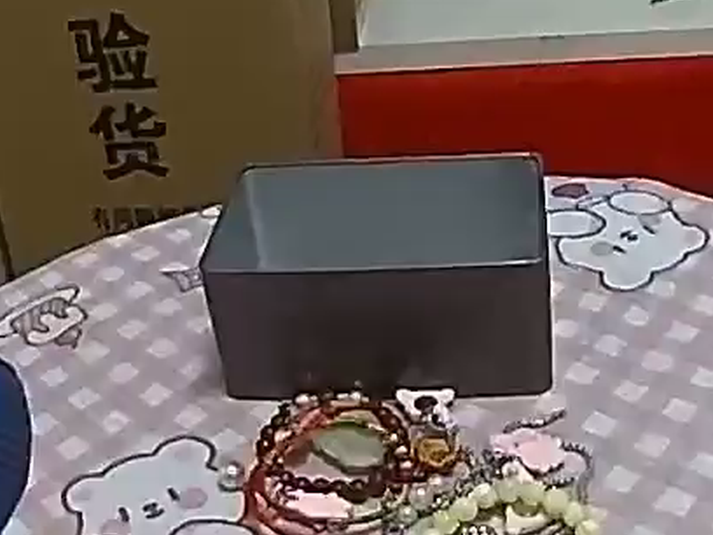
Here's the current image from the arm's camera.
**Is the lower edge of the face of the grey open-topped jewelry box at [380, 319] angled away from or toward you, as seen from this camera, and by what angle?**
36° away

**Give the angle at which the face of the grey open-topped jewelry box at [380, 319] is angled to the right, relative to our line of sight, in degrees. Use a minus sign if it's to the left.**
-6

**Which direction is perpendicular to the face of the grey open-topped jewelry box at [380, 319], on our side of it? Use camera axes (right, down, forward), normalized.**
x=-0.11, y=0.55, z=-0.83

